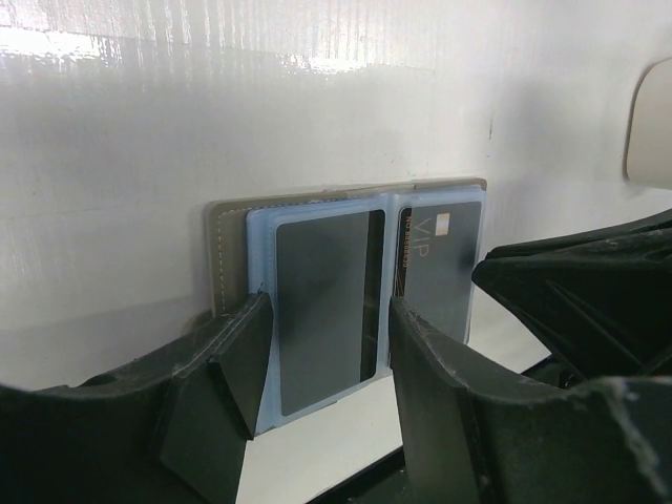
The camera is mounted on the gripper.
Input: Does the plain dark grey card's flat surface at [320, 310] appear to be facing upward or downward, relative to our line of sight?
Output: downward
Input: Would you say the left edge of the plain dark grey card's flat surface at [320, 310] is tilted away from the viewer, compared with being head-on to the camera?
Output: no
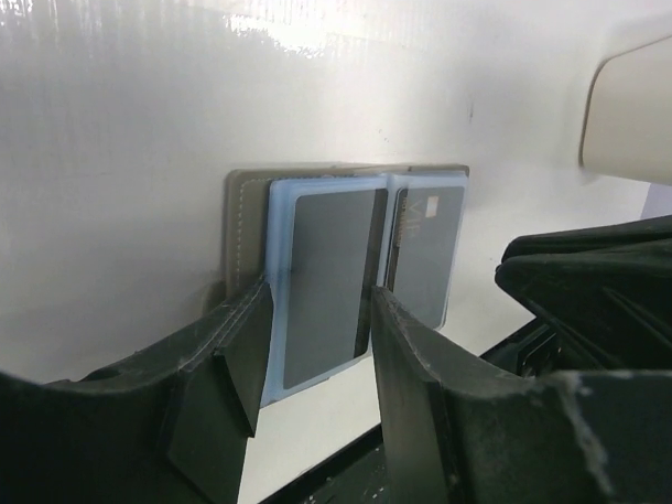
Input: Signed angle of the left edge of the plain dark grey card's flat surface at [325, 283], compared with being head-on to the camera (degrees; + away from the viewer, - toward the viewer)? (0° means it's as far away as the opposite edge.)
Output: -45
